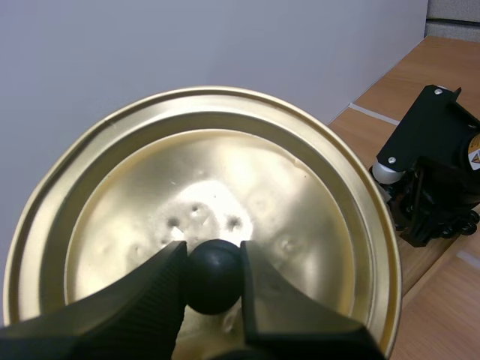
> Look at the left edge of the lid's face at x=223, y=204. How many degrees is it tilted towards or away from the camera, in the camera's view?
3° away
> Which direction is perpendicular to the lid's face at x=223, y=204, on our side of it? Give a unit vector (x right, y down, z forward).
x=0.00, y=-0.17, z=-0.98
